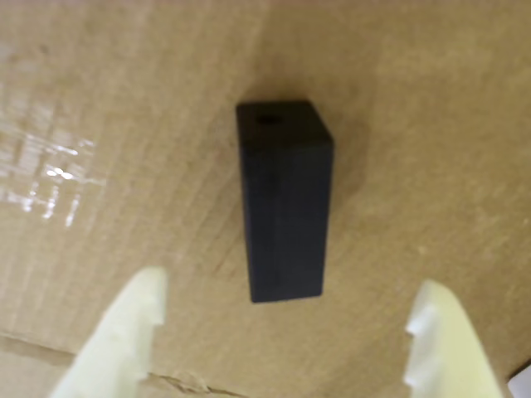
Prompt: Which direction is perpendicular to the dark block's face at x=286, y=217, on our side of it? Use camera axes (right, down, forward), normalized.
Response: x=0.13, y=0.68, z=-0.72

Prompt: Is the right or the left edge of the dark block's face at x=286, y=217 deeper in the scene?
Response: The right edge

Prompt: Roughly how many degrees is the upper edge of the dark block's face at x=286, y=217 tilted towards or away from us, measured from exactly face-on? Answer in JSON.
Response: {"direction": "towards", "degrees": 45}

